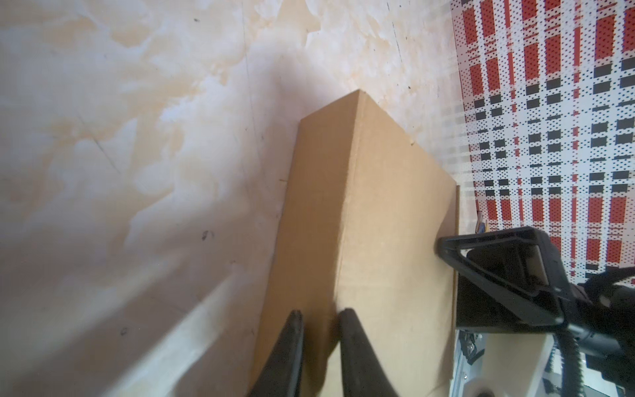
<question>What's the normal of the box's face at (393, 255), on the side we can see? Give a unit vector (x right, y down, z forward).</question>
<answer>[0.66, -0.02, -0.76]</answer>
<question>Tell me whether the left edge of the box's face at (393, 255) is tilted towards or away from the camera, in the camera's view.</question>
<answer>Towards the camera.</answer>
